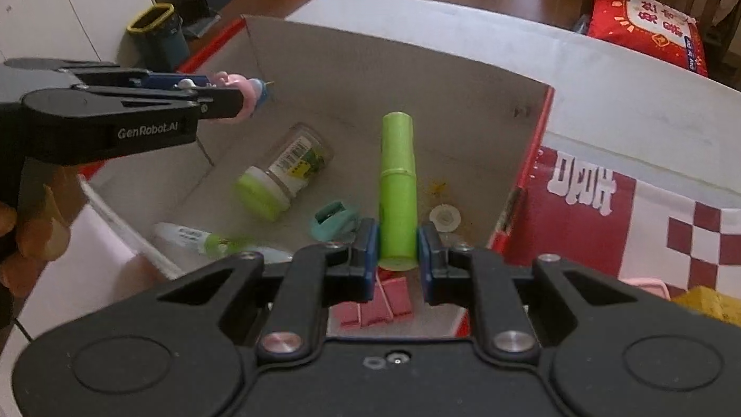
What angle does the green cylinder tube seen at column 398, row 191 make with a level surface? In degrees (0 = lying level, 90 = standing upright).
2°
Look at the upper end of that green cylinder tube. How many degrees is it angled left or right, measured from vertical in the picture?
Right by 1°
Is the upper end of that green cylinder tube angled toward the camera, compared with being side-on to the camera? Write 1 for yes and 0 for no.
0
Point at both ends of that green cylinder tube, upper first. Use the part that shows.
column 399, row 111 and column 397, row 272
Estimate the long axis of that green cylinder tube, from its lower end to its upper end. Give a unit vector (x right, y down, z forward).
x=0.06, y=-0.83, z=0.55
